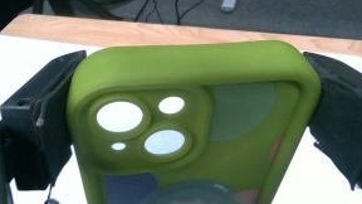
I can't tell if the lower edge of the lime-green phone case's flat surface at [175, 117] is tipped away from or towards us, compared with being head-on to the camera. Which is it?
away from us
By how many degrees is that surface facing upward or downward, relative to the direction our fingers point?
downward by 12°
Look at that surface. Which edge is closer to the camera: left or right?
the left edge
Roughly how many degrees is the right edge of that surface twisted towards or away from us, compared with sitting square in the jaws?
away from us by 7°
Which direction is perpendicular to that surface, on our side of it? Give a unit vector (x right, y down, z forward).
(0.17, 0.64, -0.75)
